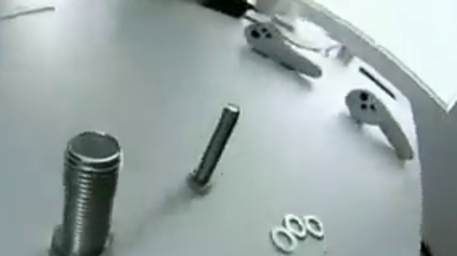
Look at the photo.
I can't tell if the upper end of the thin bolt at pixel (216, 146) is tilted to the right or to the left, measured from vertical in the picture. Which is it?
right
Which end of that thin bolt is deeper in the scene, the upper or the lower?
lower
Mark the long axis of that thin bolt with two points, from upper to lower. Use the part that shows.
(235, 105) and (196, 188)
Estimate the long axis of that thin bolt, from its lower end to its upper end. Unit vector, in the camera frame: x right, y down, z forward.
[0.39, -0.77, -0.50]
